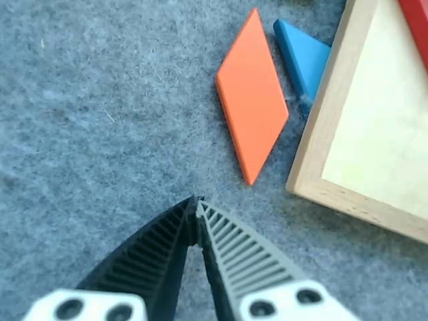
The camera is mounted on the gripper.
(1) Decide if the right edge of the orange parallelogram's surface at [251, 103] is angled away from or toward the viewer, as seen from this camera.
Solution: Away from the viewer
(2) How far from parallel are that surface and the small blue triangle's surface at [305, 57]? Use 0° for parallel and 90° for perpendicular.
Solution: 4 degrees
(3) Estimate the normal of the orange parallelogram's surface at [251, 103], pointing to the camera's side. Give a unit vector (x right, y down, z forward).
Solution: x=0.11, y=-0.03, z=-0.99
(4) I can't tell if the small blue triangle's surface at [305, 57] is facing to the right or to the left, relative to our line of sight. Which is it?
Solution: To the right
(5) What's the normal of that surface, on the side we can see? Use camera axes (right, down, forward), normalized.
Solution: x=0.17, y=-0.02, z=-0.98
